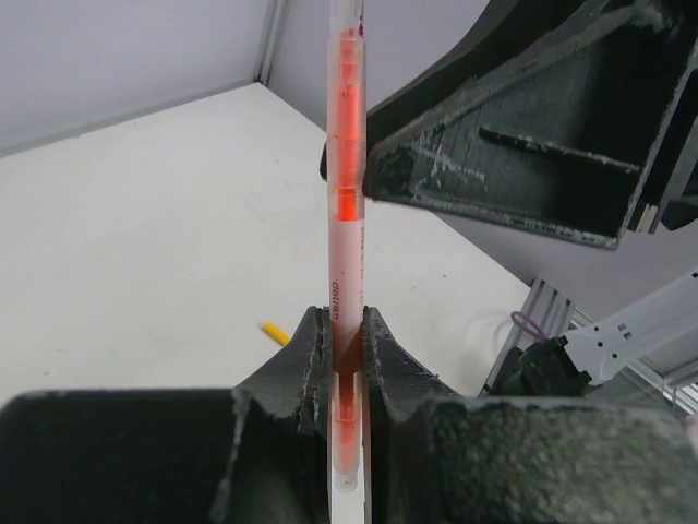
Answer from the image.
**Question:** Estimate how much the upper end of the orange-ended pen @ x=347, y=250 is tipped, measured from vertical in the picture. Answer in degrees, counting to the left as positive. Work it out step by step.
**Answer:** Ends: upper x=347, y=0; lower x=347, y=490
Result: 0

